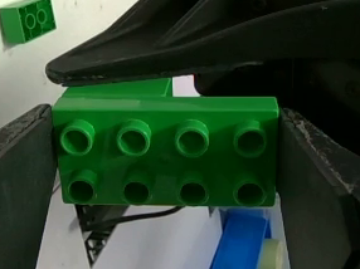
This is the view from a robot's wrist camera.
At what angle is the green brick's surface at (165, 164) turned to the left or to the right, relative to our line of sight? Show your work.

Normal (right, down, forward): (-0.07, 0.43, -0.90)
Result: left by 7°

